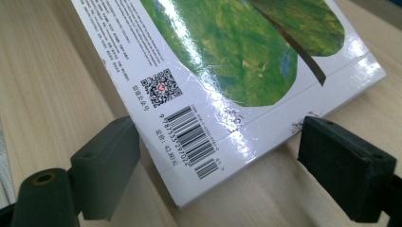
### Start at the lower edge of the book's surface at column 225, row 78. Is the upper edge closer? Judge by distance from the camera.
no

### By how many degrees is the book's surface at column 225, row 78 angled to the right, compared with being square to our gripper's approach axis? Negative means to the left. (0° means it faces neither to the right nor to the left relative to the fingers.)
4

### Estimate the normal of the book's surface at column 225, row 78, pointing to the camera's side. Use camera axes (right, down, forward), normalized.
x=0.07, y=-0.24, z=-0.97

